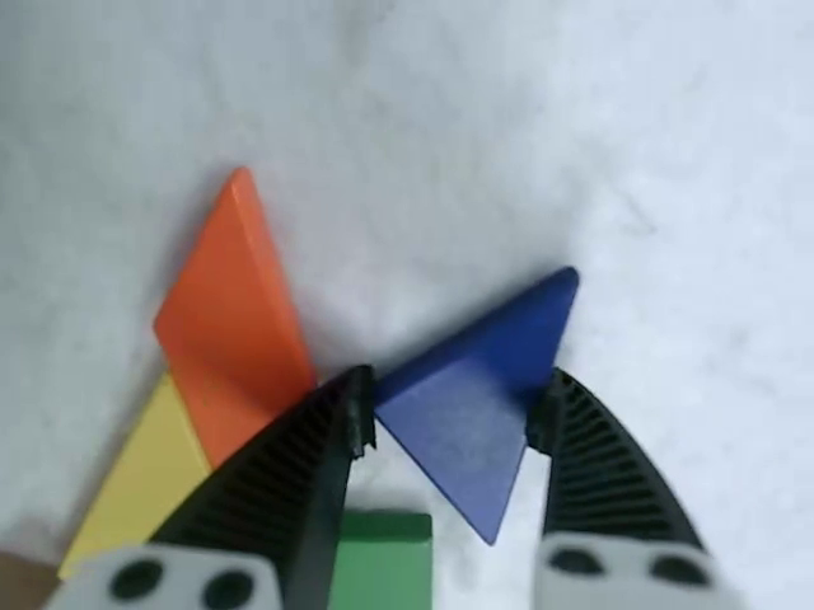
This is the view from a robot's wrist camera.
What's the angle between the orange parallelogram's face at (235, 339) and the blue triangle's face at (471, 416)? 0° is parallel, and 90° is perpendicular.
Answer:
5 degrees
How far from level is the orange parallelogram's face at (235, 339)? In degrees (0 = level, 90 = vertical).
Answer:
1 degree
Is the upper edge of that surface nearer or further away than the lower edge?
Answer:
Nearer
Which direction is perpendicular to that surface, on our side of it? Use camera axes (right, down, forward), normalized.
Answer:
(-0.05, 0.41, -0.91)
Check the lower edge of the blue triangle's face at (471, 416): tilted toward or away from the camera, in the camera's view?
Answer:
Away from the camera
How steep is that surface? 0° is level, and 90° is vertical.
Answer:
5 degrees
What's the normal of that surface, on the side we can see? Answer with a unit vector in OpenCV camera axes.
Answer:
(0.03, 0.42, -0.91)
